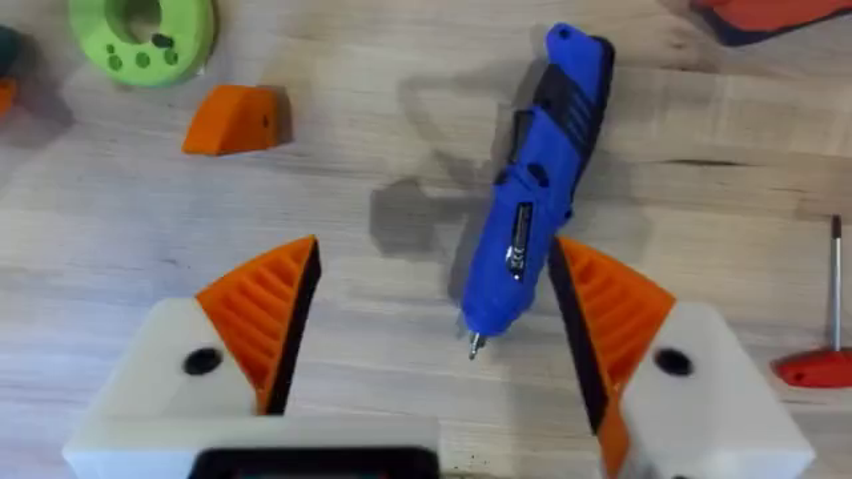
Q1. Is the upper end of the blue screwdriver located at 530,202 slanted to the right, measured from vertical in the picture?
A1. Yep

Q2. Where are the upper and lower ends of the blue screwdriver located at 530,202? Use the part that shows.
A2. 594,32 and 472,359

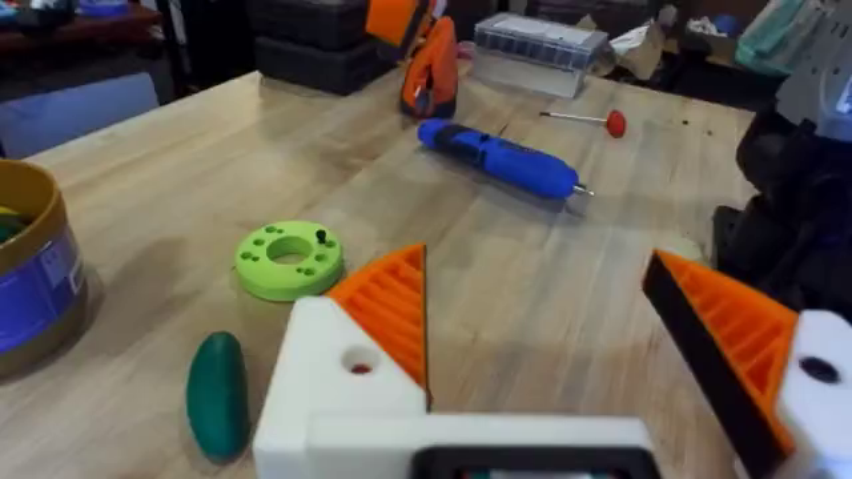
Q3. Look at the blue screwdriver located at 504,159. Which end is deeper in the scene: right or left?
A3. Left

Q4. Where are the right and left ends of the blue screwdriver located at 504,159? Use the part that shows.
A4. 593,194 and 419,126

